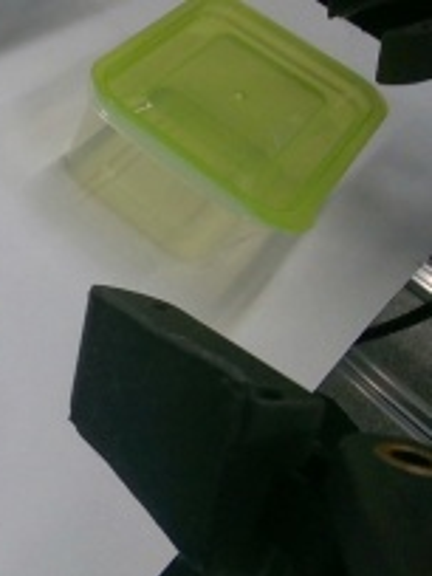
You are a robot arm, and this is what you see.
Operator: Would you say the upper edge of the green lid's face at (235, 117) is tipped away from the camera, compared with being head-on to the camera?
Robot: Yes.
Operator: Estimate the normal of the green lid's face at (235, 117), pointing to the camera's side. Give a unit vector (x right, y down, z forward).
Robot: (0.60, -0.56, -0.57)
